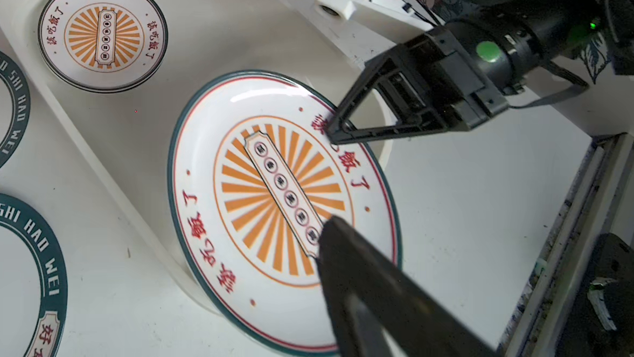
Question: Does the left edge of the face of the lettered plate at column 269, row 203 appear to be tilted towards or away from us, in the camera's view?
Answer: Towards us.

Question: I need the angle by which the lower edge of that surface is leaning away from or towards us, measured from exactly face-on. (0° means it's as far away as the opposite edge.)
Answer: 15° towards us.

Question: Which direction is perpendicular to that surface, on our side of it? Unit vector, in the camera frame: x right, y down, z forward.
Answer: (0.57, -0.29, -0.77)

